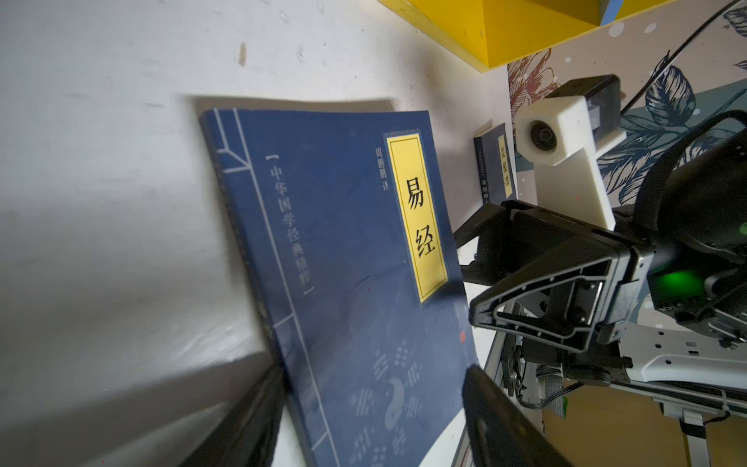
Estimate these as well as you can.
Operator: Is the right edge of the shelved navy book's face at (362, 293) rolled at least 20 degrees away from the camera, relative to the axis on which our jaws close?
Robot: yes
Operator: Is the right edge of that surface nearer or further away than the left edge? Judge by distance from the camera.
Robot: further away
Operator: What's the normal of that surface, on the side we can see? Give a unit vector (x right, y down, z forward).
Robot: (0.72, -0.03, -0.70)
